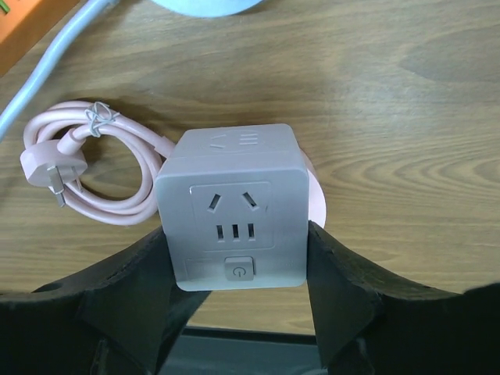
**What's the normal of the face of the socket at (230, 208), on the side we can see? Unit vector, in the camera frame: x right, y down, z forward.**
(-0.02, 0.47, -0.88)

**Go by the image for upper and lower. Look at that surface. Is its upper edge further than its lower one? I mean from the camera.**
no

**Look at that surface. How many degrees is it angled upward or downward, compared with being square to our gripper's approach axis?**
22 degrees up

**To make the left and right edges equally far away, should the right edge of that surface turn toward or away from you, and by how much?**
turn it 5 degrees away from me

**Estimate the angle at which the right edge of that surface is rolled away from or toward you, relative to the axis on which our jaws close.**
1 degree toward

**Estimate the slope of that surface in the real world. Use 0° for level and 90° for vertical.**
9 degrees

